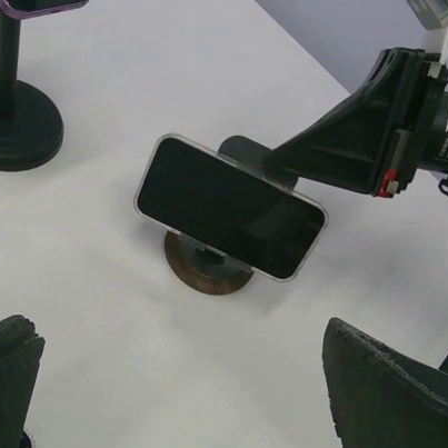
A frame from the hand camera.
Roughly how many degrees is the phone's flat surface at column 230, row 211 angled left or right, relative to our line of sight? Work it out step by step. Normal (right, down, forward): (-0.06, 0.29, -0.96)
Result: 3 degrees left.
